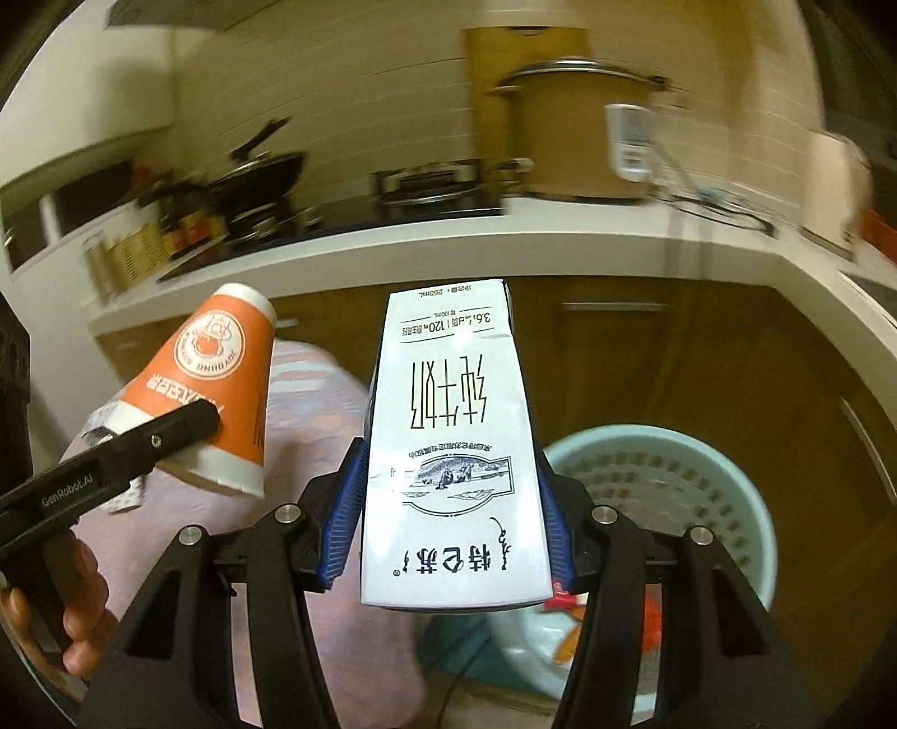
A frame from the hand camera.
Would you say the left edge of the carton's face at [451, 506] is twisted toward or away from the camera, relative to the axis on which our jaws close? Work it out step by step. Normal (right, down, forward): x=-0.15, y=-0.68, z=-0.72
Line between the fingertips: x=1.00, y=0.00, z=0.00
Result: Away from the camera.
